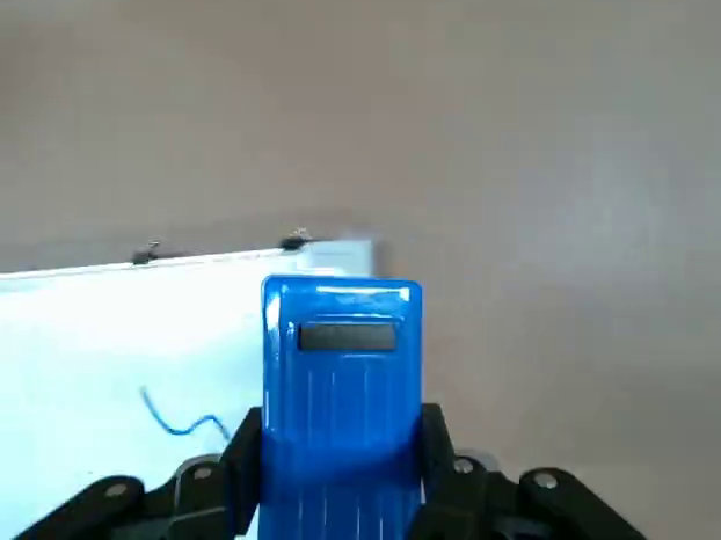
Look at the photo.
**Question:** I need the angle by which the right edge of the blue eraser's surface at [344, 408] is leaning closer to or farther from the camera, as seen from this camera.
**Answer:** Farther by 1 degree

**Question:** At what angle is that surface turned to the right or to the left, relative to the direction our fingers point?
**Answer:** Right by 5 degrees

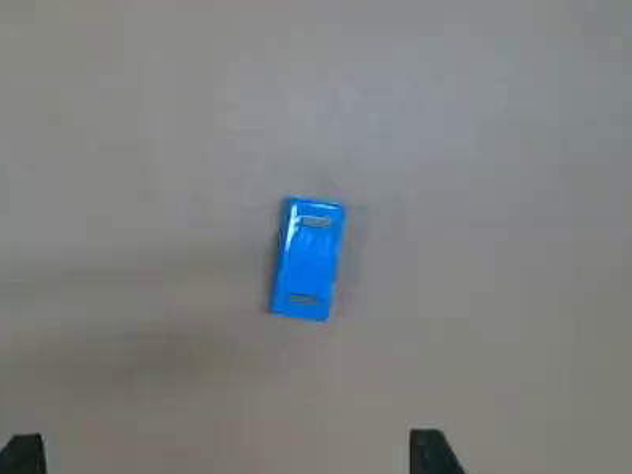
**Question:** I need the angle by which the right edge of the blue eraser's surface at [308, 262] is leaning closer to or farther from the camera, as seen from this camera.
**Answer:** Farther by 2 degrees

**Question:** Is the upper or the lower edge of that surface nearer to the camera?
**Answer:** Upper

